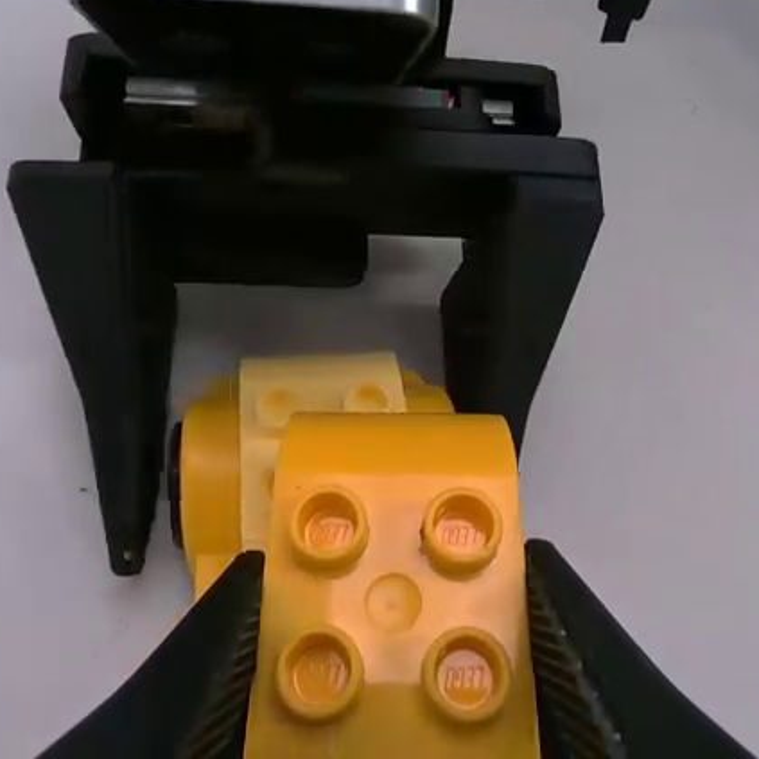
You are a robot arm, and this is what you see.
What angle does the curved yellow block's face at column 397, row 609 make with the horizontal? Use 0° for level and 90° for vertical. 11 deg
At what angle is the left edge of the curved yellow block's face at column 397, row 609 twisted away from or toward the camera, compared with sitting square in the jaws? 0 deg
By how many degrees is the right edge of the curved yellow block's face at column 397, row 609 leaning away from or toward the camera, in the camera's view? 0 deg
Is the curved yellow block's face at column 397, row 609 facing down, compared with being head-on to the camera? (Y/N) N
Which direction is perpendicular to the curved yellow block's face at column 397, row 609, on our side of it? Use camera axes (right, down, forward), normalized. x=-0.02, y=-0.46, z=-0.89
